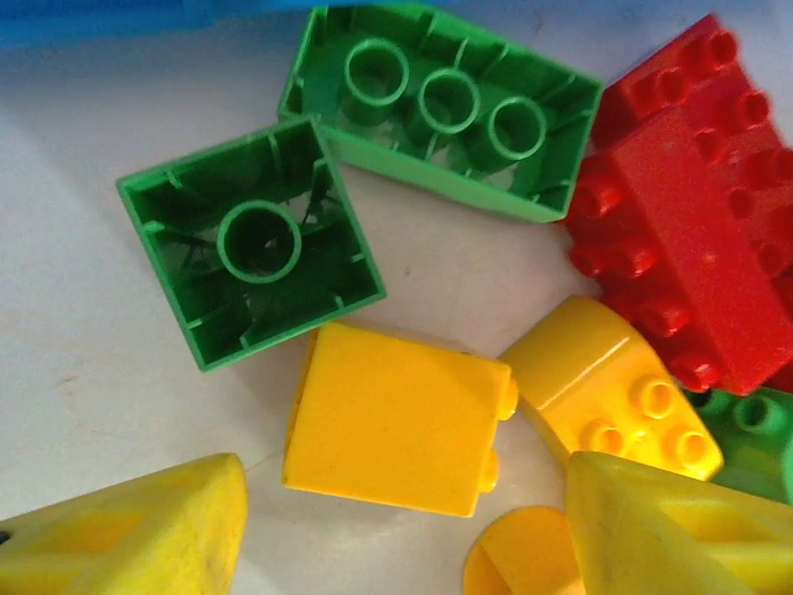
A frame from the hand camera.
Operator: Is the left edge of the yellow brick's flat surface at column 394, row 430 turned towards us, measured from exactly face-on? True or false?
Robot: True.
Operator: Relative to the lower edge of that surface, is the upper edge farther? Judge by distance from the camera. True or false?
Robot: False.
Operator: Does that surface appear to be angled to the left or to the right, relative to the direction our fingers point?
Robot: Right.
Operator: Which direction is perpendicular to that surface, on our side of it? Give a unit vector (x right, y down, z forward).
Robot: (0.18, 0.08, -0.98)
